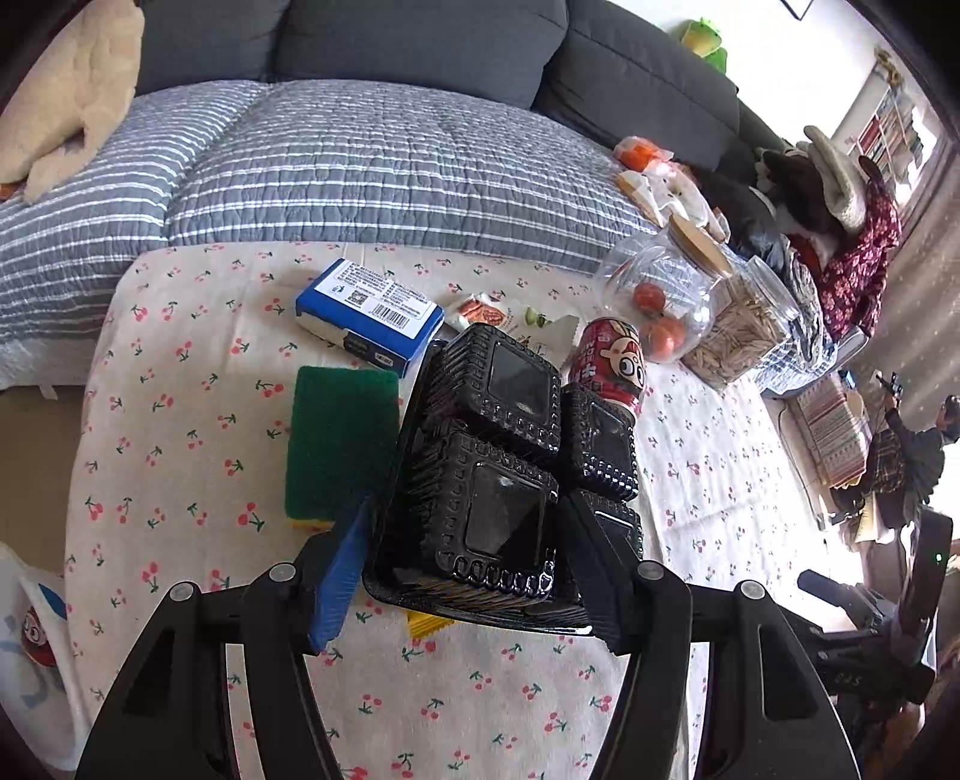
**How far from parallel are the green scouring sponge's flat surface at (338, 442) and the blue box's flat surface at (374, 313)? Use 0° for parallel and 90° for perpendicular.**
4 deg

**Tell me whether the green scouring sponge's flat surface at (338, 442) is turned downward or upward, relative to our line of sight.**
up

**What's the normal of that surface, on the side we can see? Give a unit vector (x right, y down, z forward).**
(0.29, -0.50, -0.82)

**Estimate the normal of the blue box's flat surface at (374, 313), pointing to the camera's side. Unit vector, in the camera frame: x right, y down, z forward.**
(0.35, -0.48, -0.81)

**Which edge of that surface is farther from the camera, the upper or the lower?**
upper

